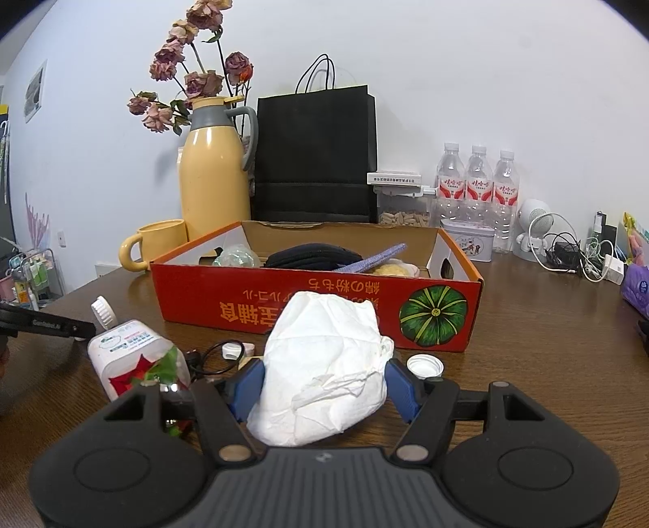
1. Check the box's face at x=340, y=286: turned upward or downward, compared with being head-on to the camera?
Down.
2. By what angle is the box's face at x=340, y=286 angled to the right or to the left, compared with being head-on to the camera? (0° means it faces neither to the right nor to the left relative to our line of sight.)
Left by 10°.
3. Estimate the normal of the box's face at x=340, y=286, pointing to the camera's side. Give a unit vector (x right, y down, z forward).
[-0.20, 0.35, -0.92]
